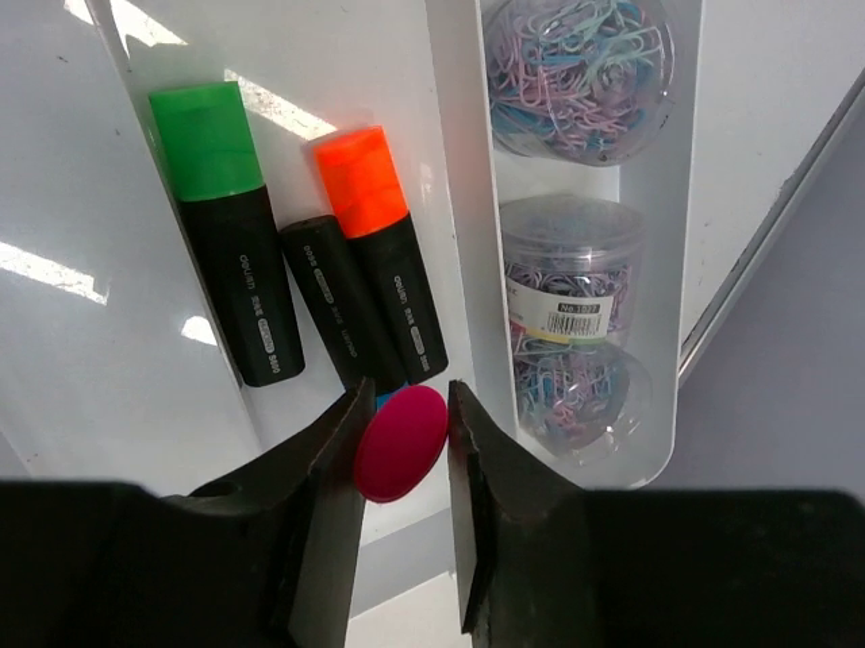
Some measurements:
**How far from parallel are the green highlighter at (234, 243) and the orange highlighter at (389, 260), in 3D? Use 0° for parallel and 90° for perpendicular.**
13°

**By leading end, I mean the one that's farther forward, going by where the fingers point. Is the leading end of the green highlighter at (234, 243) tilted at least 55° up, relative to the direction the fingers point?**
Yes

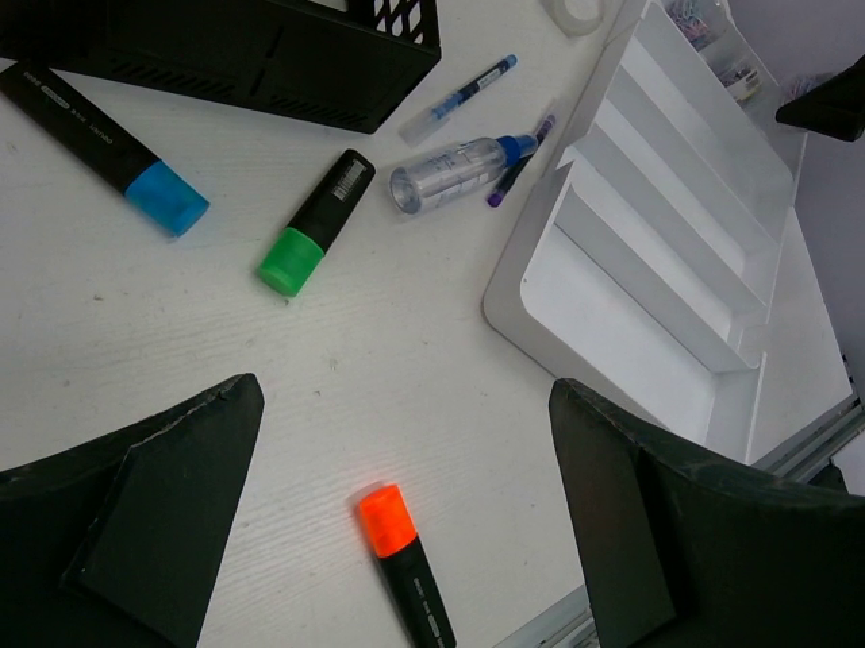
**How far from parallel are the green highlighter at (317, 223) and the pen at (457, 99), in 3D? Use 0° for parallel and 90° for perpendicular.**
16°

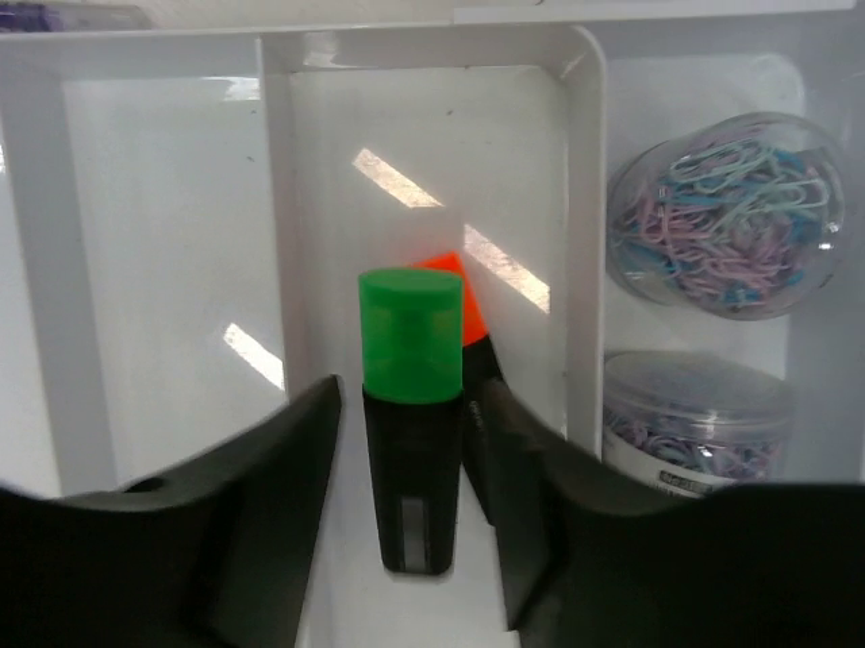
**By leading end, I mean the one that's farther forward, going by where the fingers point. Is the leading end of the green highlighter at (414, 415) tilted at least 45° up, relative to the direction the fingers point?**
Yes

